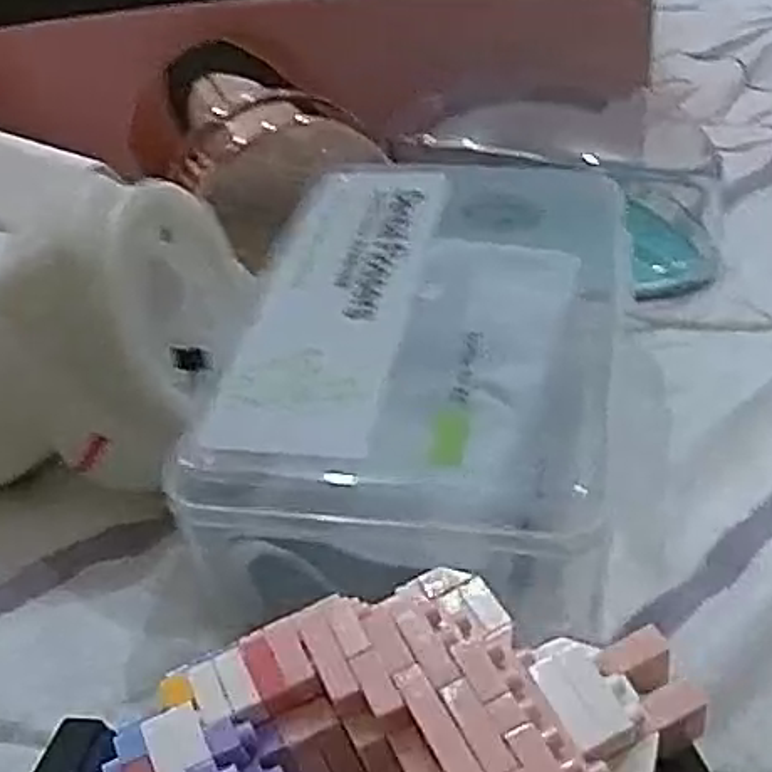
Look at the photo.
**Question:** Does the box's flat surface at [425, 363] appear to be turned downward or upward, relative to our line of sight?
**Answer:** Up.

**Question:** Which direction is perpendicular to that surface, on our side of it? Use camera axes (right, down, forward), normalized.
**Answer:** (-0.06, -0.75, -0.65)

